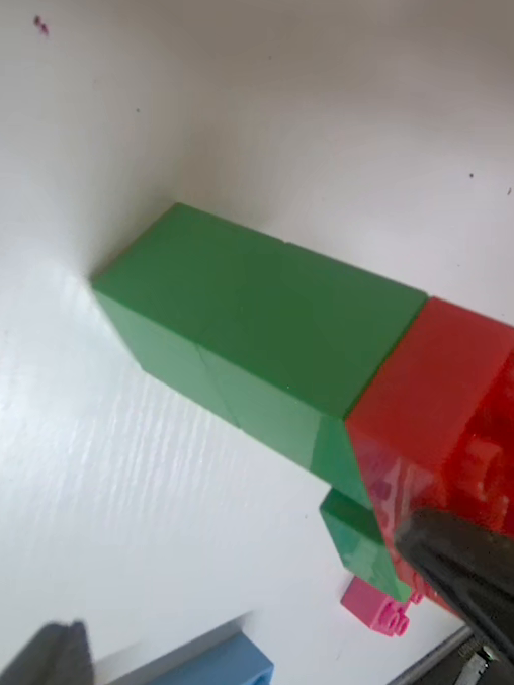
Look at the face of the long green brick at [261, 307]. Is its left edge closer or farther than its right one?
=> Farther.
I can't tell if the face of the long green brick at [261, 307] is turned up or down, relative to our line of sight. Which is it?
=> Up.
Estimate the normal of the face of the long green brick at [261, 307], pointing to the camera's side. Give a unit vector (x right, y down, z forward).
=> [-0.27, -0.55, -0.79]
